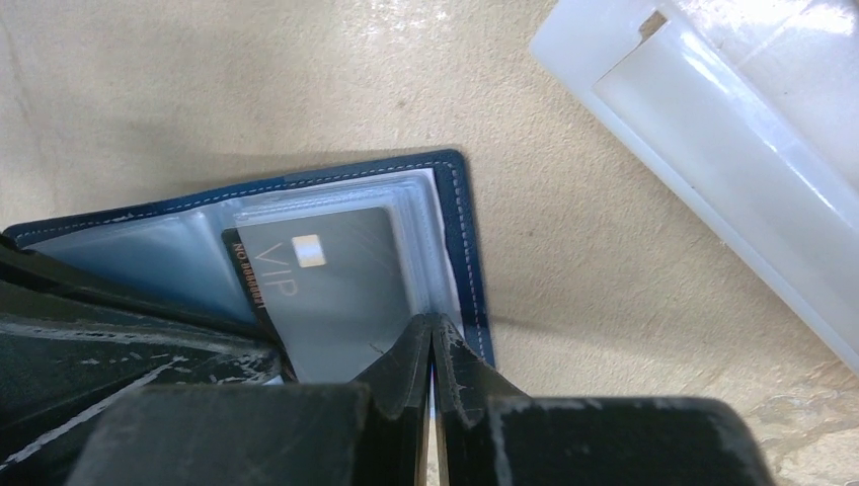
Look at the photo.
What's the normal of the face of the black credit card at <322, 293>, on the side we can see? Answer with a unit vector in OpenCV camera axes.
[-0.08, 0.39, -0.92]
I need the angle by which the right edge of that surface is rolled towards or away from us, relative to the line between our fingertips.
4° towards us.
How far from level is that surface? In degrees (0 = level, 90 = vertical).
12°.
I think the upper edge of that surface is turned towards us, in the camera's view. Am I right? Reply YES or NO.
YES
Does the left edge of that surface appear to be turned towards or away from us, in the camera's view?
Away from us.
